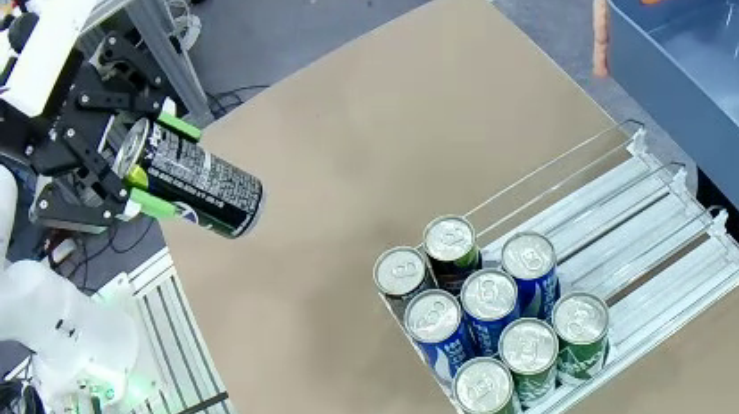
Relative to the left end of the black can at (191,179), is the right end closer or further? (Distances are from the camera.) Further.
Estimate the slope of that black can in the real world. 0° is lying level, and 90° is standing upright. 63 degrees.
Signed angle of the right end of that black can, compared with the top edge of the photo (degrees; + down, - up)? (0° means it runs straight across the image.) 31
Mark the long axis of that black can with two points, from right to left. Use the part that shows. (257,219) and (125,138)
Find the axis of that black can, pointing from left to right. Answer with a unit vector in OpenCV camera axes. [0.66, 0.46, 0.59]
